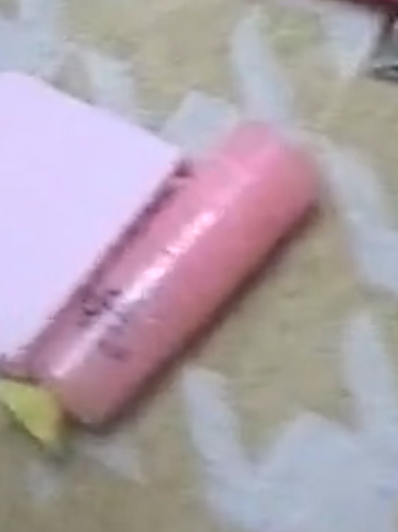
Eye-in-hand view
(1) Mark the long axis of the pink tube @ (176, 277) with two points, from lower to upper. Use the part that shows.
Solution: (57, 405) and (293, 147)
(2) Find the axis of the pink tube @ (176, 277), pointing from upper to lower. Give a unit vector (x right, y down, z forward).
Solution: (-0.65, 0.73, -0.21)
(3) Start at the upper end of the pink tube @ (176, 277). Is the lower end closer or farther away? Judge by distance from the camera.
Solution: closer
